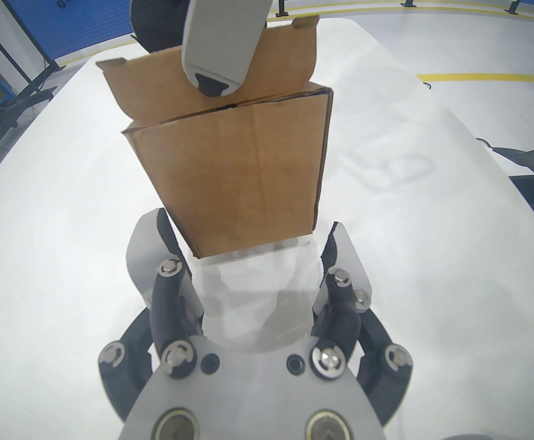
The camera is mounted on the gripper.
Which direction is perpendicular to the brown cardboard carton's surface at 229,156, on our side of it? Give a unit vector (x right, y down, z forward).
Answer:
[0.22, 0.61, -0.76]
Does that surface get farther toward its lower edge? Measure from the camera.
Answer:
Yes
